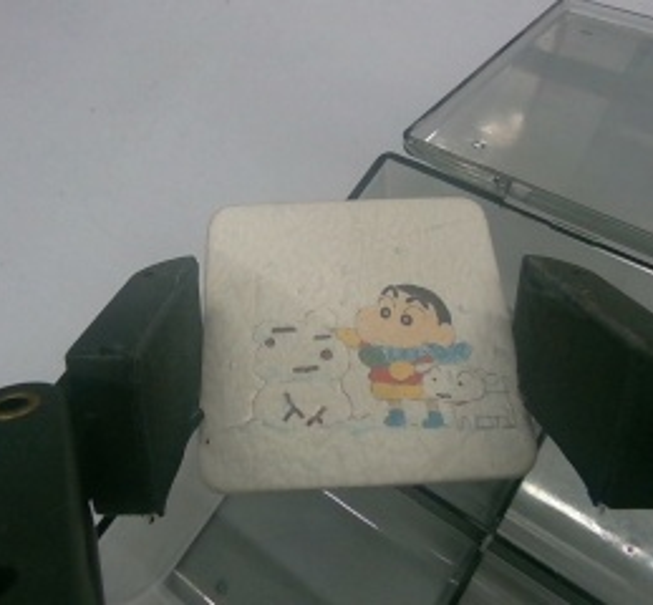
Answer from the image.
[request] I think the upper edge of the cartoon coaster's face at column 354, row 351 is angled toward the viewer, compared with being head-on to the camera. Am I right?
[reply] No
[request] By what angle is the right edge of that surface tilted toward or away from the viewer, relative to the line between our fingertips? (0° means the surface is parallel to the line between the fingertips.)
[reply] Away by 1 degree
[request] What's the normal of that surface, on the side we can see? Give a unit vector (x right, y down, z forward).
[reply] [0.03, -0.41, -0.91]
